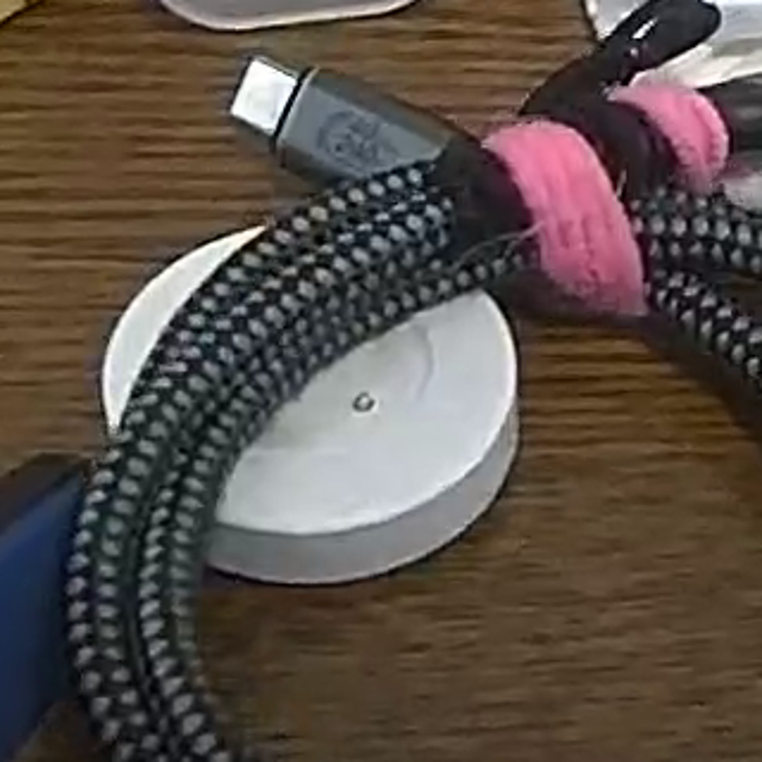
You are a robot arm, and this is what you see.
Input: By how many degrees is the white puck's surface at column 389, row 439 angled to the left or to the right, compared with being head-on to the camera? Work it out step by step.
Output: Normal (right, down, forward): x=0.00, y=-0.57, z=-0.82
Result: 0°
